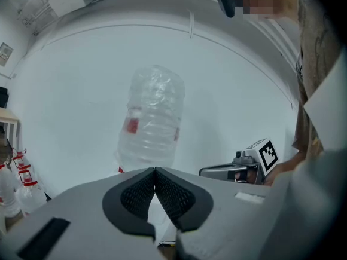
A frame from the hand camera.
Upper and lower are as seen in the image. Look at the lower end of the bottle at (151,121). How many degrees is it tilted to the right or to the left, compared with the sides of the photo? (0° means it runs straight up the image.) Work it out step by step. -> Ends: lower (141,176); upper (162,66)
Result: 11 deg left.
